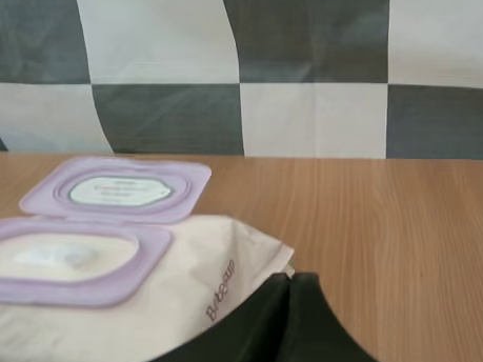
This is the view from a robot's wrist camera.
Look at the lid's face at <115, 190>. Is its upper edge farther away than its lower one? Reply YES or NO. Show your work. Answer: Normal (right, down, forward): x=-0.06, y=-0.83, z=-0.55
Result: YES
